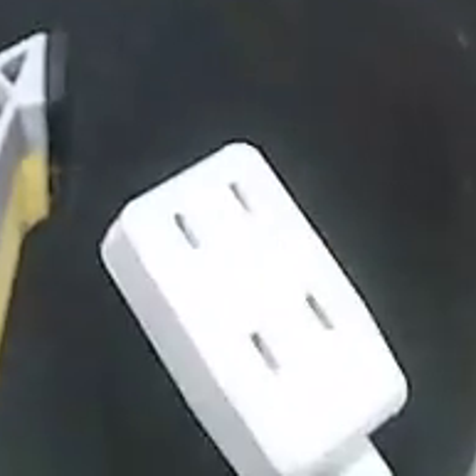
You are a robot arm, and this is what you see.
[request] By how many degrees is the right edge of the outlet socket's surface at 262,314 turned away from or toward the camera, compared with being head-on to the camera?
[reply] Away from the camera by 15 degrees.
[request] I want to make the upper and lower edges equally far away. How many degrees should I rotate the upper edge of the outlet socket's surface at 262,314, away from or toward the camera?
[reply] Turn it toward the camera by 17 degrees.
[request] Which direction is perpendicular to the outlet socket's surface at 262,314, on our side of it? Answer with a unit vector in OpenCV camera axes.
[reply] [0.22, -0.34, -0.91]
